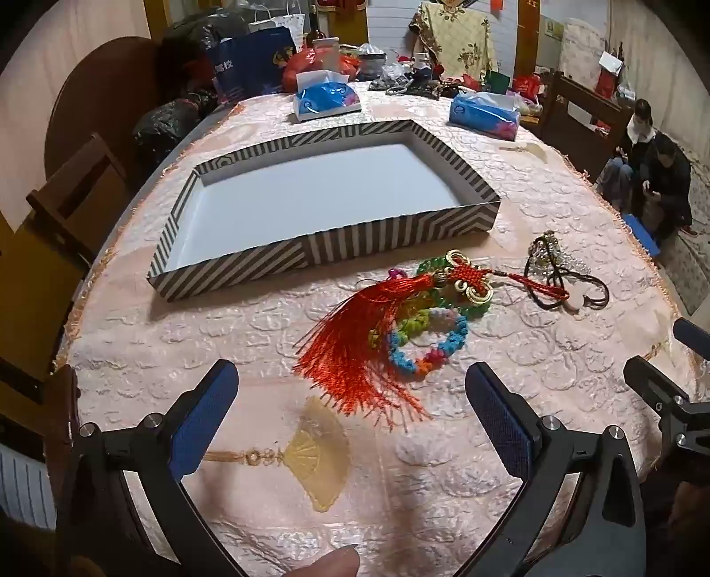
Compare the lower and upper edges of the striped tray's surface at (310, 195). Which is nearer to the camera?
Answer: Lower.
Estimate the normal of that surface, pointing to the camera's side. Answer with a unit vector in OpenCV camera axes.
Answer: (-0.07, -0.58, -0.81)
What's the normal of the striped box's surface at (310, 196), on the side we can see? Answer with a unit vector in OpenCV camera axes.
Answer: (-0.07, -0.58, -0.81)
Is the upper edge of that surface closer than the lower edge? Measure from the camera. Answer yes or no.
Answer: No.
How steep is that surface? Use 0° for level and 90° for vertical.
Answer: 1 degree.
